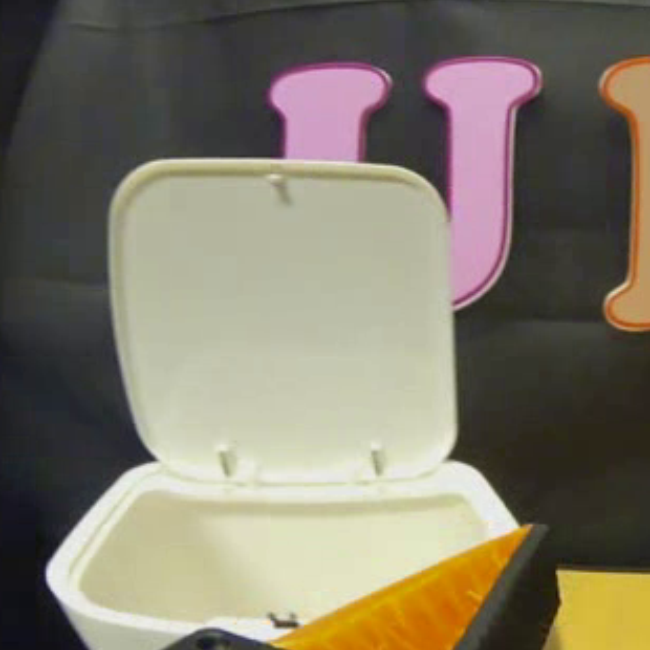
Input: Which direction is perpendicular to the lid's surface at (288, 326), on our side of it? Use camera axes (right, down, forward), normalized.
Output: (-0.01, 0.25, -0.97)
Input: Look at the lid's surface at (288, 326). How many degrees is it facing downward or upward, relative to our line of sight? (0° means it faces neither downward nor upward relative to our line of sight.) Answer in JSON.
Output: {"direction": "down", "degrees": 15}
